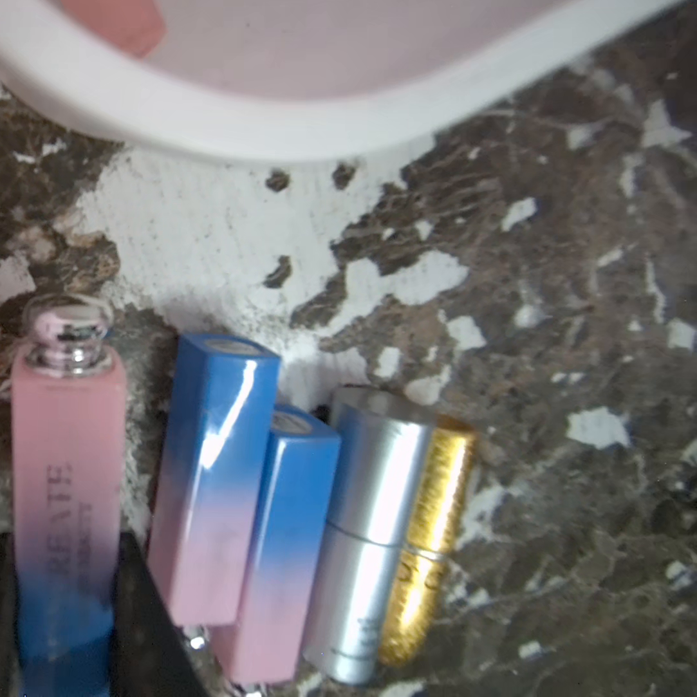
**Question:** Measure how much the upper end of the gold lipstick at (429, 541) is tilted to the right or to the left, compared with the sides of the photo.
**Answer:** To the right by 14°

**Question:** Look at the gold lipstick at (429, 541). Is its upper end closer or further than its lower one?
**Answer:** Closer

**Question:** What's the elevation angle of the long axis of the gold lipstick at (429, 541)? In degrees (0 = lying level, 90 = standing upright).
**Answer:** 1°

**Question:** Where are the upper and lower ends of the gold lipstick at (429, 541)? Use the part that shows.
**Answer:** (460, 419) and (395, 671)

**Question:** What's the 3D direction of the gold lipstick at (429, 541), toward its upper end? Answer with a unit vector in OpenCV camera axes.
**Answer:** (0.20, -0.97, -0.17)

